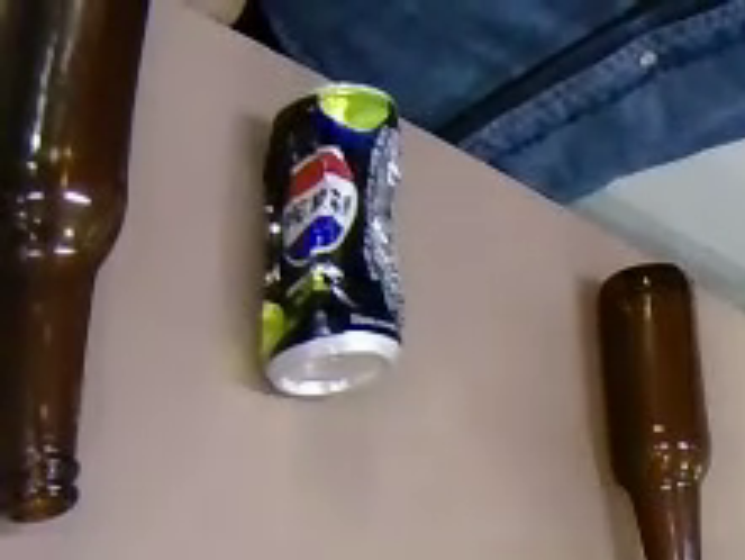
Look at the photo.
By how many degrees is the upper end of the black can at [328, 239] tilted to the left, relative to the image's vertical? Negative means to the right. 0
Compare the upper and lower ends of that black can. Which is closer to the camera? lower
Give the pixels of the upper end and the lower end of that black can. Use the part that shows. [333, 85] and [331, 394]
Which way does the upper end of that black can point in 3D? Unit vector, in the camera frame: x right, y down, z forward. x=-0.07, y=-0.92, z=0.40
